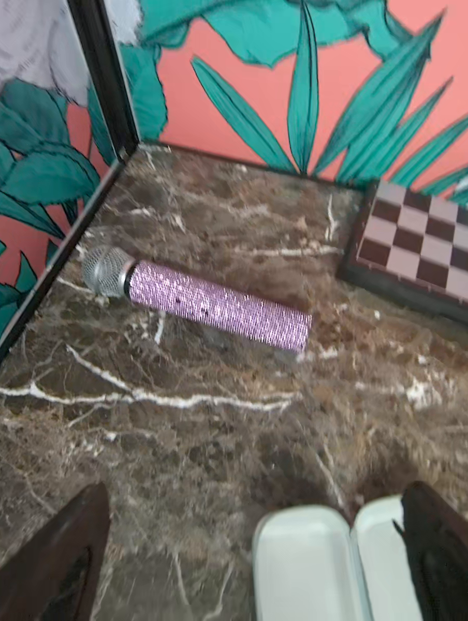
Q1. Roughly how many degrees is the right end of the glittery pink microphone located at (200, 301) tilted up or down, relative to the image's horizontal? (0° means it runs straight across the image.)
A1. 19 degrees down

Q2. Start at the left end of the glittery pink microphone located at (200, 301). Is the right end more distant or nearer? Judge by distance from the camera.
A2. nearer

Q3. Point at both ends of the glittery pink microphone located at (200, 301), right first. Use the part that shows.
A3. (308, 337) and (83, 261)

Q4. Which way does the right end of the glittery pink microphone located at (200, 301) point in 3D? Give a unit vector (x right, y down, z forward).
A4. x=0.95, y=0.30, z=-0.09

